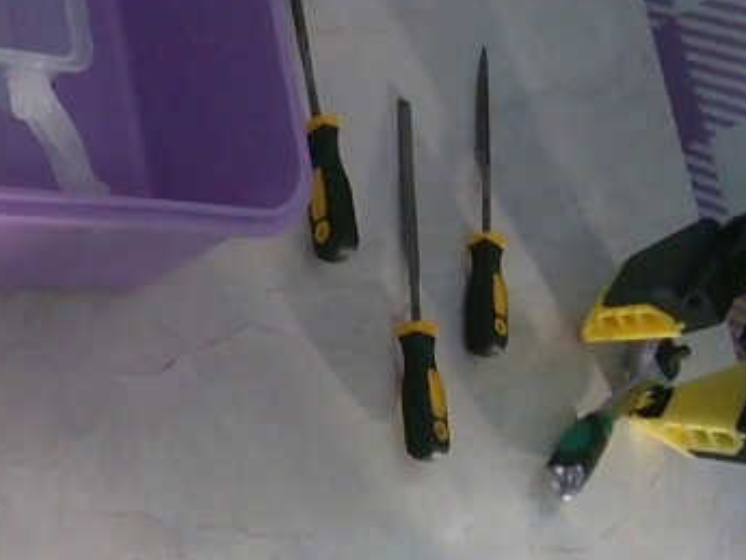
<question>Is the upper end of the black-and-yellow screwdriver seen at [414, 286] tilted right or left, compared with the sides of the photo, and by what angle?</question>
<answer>Left by 4 degrees</answer>
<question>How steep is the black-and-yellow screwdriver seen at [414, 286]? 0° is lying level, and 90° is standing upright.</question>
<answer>6 degrees</answer>
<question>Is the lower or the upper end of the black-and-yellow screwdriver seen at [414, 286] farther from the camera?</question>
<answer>The upper end</answer>
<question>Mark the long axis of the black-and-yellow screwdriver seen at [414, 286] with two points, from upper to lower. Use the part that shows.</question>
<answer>[400, 100] and [427, 460]</answer>
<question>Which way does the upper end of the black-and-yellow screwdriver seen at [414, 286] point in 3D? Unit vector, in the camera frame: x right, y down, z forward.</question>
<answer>x=-0.08, y=-0.84, z=0.53</answer>
